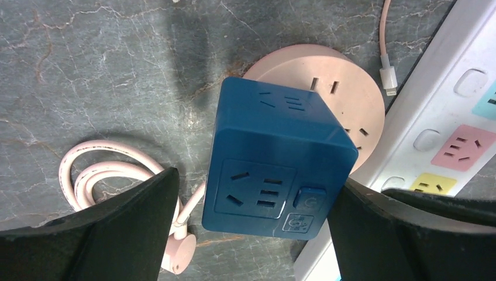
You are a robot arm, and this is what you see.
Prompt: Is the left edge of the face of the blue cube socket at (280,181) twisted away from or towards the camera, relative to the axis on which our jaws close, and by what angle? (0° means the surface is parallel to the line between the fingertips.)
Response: towards by 2 degrees

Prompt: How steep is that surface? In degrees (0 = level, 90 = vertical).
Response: 1 degree

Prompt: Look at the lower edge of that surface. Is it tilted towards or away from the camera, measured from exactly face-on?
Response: away

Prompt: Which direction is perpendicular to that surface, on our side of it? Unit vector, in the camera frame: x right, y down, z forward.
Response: (0.04, 0.51, -0.86)

